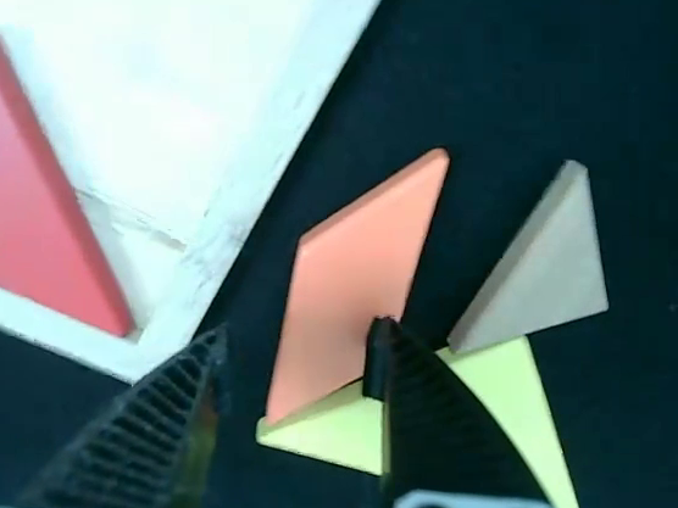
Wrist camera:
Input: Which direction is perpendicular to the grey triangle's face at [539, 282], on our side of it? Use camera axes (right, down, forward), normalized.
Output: (0.14, 0.42, -0.90)
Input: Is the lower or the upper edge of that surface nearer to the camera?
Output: Upper.
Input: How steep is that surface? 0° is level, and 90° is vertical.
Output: 3 degrees.
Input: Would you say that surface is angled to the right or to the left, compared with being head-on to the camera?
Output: Right.
